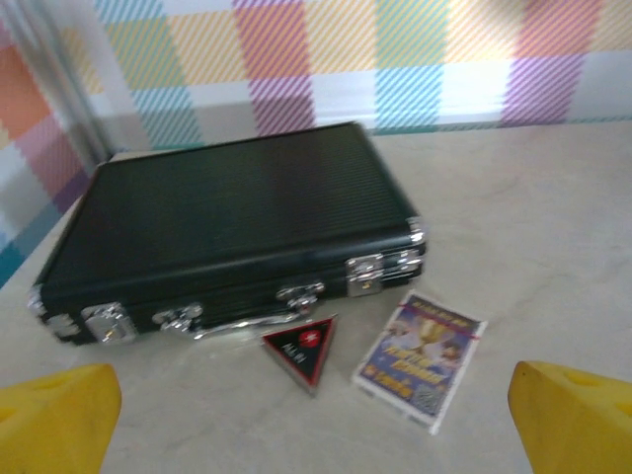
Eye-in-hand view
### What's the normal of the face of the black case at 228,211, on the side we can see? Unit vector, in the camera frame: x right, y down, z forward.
x=-0.10, y=-0.75, z=-0.65

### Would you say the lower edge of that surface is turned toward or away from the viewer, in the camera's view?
toward the viewer

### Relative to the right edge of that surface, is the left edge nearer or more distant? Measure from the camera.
more distant

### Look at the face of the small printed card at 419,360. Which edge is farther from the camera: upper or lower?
the upper edge

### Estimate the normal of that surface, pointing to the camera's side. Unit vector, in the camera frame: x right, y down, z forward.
x=-0.10, y=-0.74, z=-0.67

